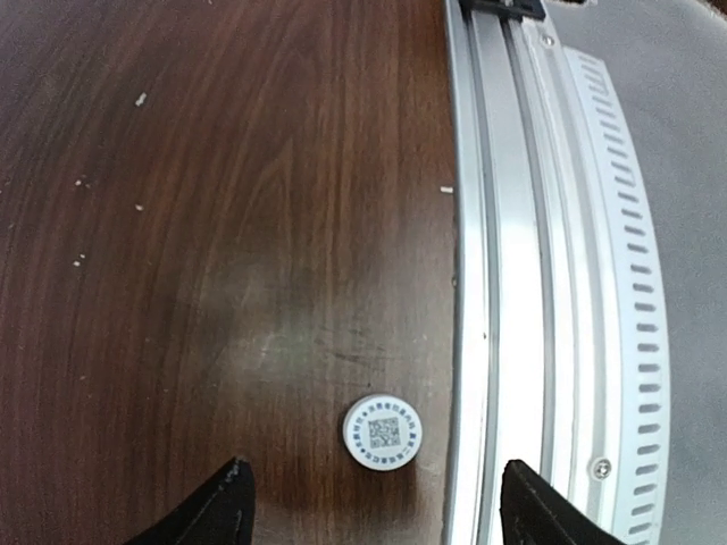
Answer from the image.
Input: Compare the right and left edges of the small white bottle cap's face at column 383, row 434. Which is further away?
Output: Right
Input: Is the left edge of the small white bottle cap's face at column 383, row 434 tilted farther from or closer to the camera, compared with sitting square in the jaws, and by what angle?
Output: Closer by 7°
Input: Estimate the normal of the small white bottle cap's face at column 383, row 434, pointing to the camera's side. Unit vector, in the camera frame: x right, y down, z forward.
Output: (0.09, -0.29, -0.95)
